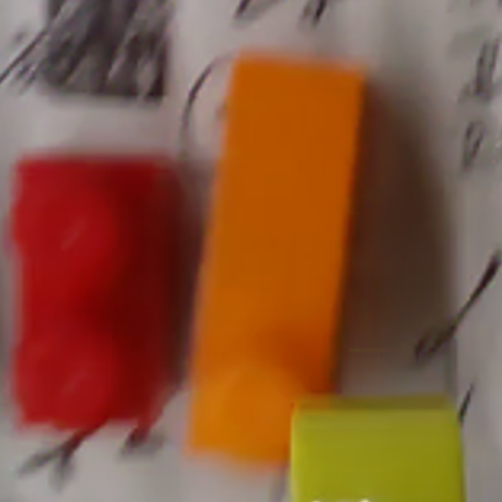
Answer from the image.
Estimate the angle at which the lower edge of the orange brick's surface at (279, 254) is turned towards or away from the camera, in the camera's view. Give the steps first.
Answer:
Normal (right, down, forward): x=0.05, y=-0.13, z=-0.99
Result: Towards by 7°.
